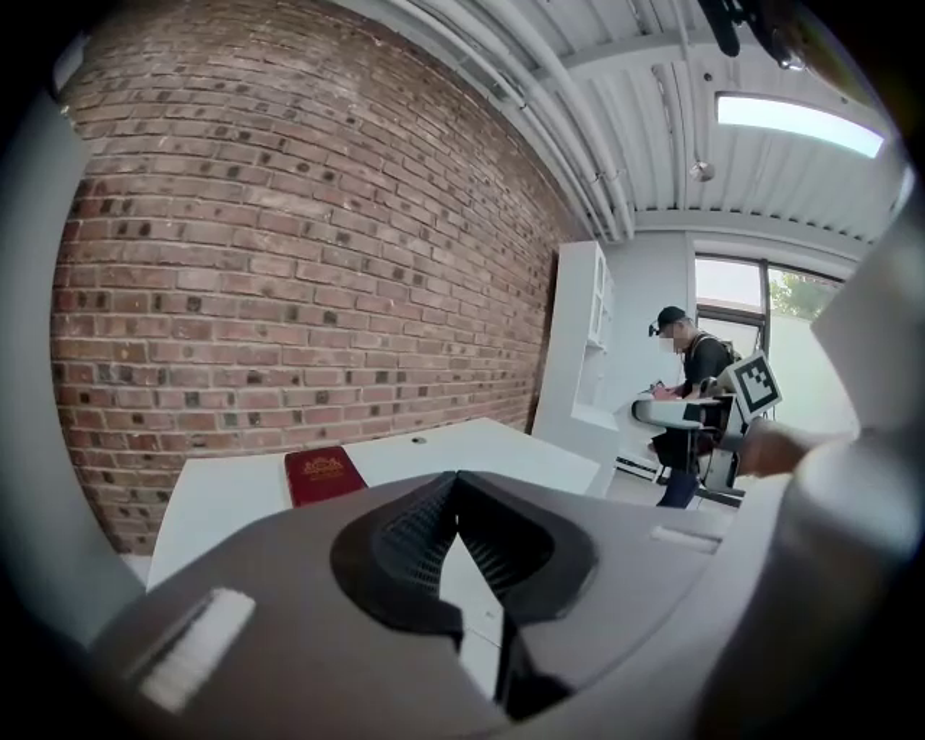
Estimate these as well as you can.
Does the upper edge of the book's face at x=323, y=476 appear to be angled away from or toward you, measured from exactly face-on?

Away.

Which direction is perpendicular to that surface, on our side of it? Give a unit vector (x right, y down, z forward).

[0.15, -0.98, -0.16]

